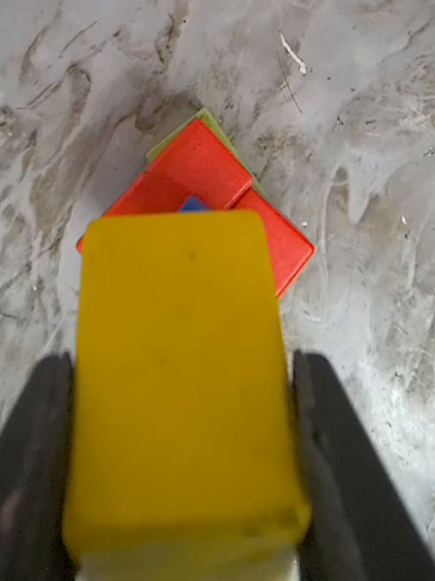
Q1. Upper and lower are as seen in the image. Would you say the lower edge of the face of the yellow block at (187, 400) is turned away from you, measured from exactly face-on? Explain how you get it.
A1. Normal (right, down, forward): (0.01, -0.50, -0.87)
Result: No.

